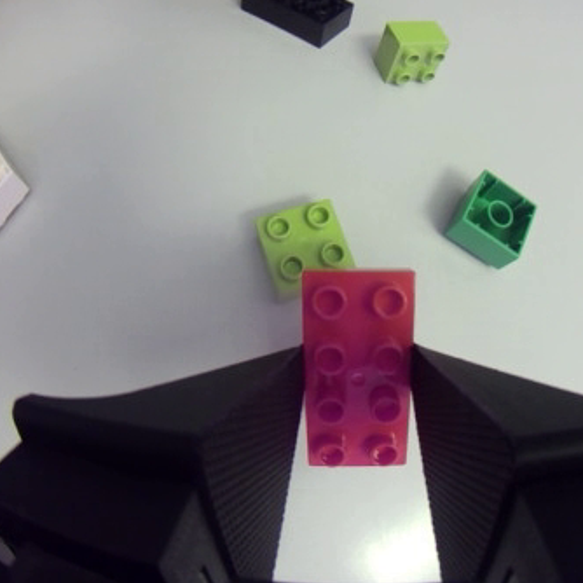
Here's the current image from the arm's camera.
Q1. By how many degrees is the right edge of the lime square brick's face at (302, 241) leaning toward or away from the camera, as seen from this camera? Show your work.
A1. Normal (right, down, forward): x=0.02, y=-0.21, z=-0.98
Result: Away from the camera by 3°

